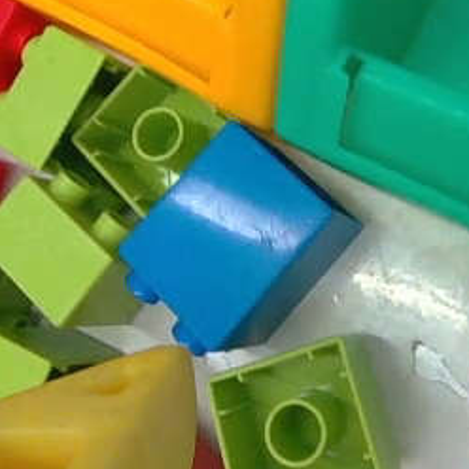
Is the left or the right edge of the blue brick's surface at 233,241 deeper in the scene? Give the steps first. Normal (right, down, forward): [-0.33, -0.07, -0.94]
Result: the left edge
